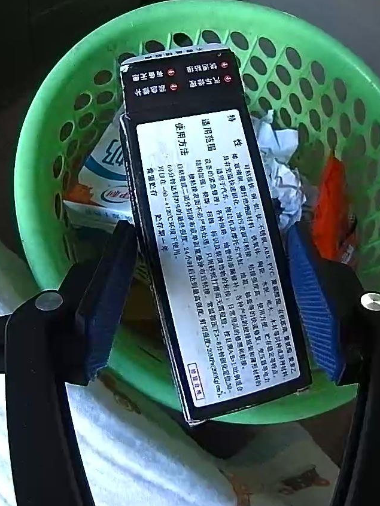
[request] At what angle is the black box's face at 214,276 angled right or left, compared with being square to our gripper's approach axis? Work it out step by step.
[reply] Normal (right, down, forward): (0.09, -0.06, -0.99)
Fingers: (0.04, -0.55, 0.83)
Result: 10° right
